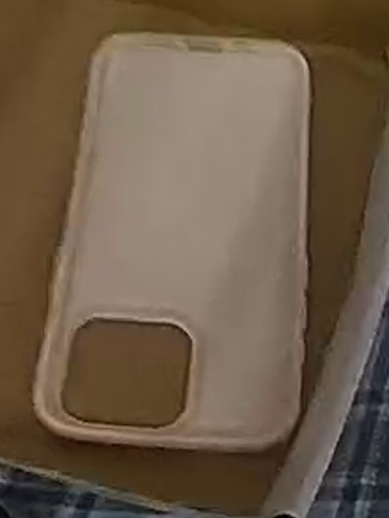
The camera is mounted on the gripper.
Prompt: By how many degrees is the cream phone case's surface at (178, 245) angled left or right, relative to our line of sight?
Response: 1° right

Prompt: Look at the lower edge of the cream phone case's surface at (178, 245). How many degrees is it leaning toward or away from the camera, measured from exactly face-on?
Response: 22° toward

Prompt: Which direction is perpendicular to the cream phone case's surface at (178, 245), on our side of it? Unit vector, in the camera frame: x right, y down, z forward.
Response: x=0.03, y=-0.36, z=-0.93

